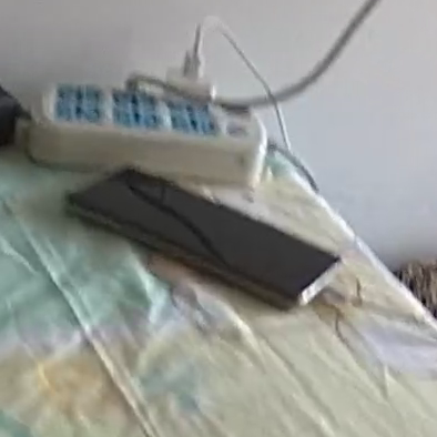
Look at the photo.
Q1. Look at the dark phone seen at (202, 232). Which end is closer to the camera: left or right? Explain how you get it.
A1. Ends: left (78, 178); right (324, 292)
Axis, right to left (right, down, forward): [-0.83, -0.39, 0.39]
Result: The right end.

